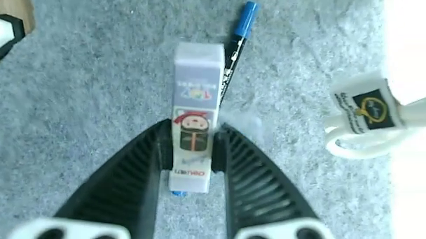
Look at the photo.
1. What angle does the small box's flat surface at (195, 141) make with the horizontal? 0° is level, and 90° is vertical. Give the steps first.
Normal (right, down, forward): [0.04, 0.63, -0.78]
Up: [0.21, 0.22, -0.95]
Result: 27 degrees
